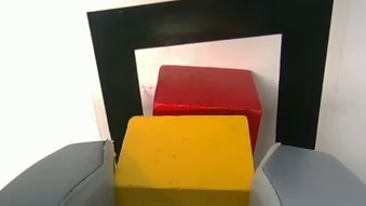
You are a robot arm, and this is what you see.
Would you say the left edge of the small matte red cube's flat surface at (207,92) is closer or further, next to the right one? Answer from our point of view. Closer
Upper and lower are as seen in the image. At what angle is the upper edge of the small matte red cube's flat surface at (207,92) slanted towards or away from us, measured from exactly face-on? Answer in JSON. {"direction": "away", "degrees": 67}
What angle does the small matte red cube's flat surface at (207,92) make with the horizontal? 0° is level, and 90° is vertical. 89°
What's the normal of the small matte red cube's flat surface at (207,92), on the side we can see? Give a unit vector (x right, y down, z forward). [0.07, -0.91, -0.41]
